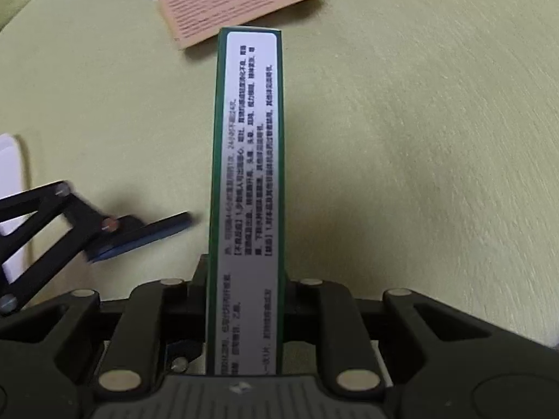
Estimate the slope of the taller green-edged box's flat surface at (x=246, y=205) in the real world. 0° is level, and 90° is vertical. 29°
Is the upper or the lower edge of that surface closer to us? the lower edge
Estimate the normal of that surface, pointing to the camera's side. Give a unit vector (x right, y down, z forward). x=0.15, y=-0.15, z=-0.98
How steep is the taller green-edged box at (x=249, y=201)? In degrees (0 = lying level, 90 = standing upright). 6°
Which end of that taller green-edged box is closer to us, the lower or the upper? the lower end
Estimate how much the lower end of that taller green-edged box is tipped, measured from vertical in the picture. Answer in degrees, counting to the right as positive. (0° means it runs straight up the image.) -1
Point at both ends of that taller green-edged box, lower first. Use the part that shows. (x=245, y=375) and (x=252, y=27)
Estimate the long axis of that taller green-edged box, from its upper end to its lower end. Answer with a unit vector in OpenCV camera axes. x=0.00, y=0.99, z=-0.15
